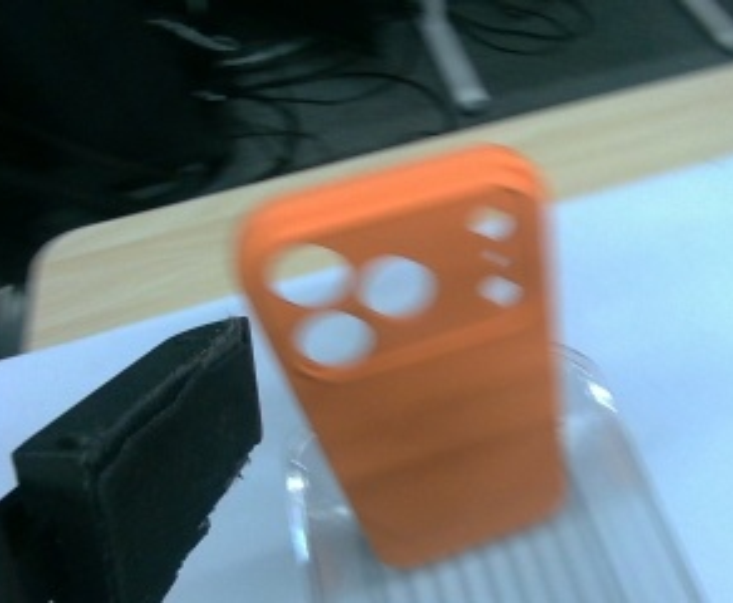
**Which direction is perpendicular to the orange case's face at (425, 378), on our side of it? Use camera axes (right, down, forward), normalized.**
(0.11, 0.58, -0.81)

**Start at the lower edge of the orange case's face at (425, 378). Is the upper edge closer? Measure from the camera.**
Yes

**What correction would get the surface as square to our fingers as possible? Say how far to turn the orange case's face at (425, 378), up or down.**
Turn it up by 19 degrees

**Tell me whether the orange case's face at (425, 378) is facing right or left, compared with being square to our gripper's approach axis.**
Right

